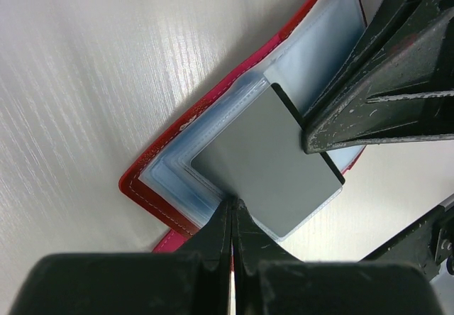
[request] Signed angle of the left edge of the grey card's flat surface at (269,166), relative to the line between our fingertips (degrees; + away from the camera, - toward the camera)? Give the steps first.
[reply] Normal (right, down, forward): [0.35, 0.33, -0.88]
Line between the fingertips: [1.00, -0.01, -0.03]
Result: -22
